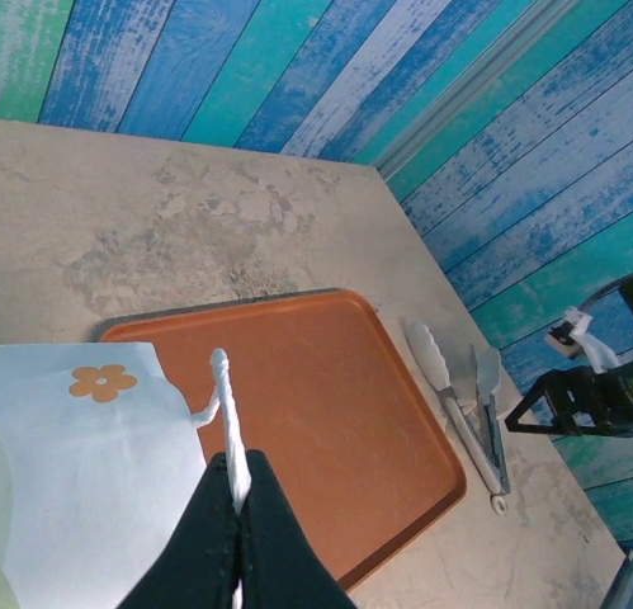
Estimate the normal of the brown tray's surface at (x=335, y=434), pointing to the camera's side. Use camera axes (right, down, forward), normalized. [0.62, -0.51, -0.59]
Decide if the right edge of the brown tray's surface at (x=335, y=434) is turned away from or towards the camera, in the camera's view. Away.
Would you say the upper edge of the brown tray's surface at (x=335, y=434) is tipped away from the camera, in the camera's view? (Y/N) Y
